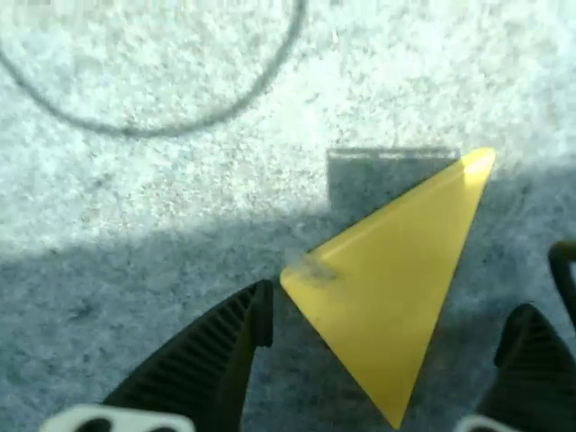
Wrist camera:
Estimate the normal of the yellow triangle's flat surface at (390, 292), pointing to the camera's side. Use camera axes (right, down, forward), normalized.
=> [-0.02, 0.25, -0.97]
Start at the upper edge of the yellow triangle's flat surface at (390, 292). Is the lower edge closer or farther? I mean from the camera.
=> Farther
